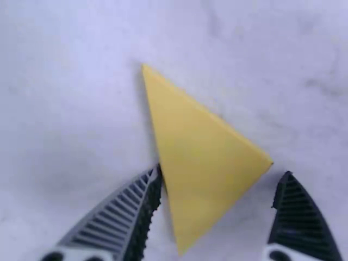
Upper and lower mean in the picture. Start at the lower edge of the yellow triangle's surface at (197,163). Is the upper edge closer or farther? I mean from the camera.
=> Closer
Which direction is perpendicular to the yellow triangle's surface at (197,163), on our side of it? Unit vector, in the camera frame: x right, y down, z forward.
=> [-0.06, 0.30, -0.95]
